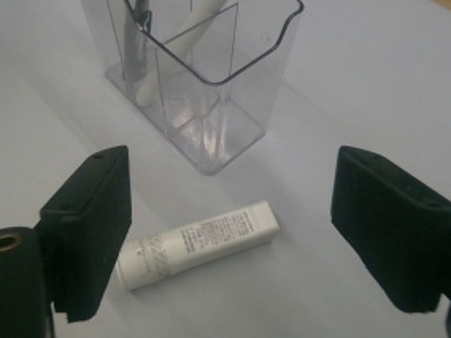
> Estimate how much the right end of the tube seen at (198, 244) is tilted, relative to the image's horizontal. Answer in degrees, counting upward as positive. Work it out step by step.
Ends: right (275, 217); left (118, 271)
Result: 19
